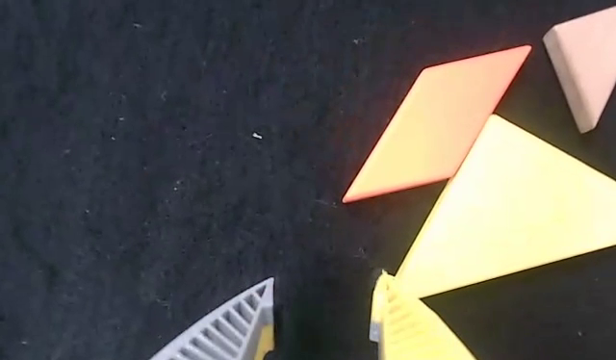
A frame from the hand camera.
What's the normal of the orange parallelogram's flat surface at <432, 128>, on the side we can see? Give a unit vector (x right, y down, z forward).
x=0.01, y=-0.18, z=-0.98
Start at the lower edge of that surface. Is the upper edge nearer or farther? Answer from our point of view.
Farther.
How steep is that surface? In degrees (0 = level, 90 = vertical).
1°.
